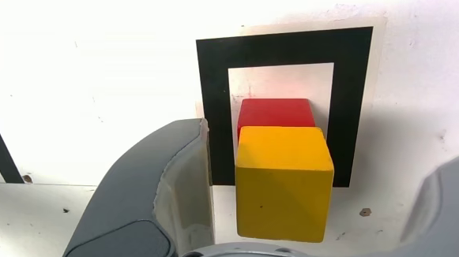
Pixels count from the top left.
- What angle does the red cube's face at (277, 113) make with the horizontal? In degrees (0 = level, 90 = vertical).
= 89°
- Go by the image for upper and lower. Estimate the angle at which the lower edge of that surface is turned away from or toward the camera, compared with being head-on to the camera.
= toward by 65°
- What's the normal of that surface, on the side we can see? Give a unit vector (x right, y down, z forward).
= [-0.04, -0.89, -0.46]
